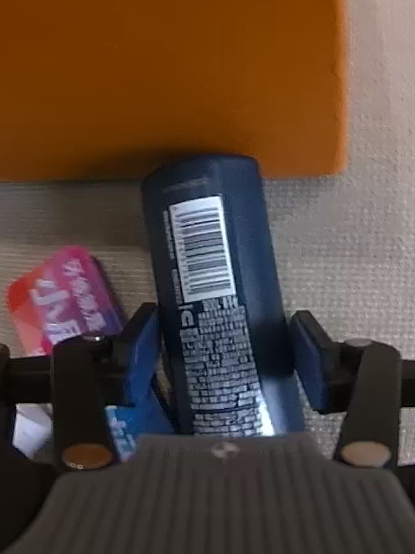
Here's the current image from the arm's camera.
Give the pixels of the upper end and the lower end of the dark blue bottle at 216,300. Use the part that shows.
195,158 and 240,442

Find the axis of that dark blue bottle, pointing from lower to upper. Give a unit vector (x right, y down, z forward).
x=-0.15, y=-0.98, z=0.15

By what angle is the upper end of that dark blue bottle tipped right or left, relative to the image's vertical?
9 degrees left.

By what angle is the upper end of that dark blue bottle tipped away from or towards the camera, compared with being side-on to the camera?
6 degrees away.

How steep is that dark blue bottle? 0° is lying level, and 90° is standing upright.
9 degrees.

